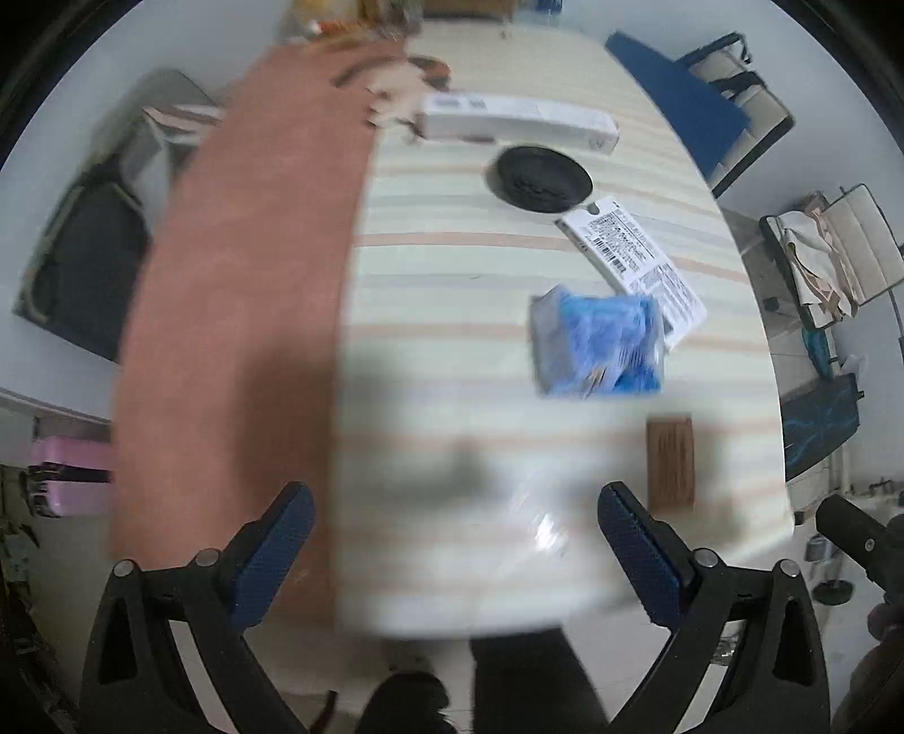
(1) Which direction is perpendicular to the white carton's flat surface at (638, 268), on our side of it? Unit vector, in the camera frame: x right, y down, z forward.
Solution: [0.05, -0.29, -0.96]
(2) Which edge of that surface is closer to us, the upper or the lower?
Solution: Lower.
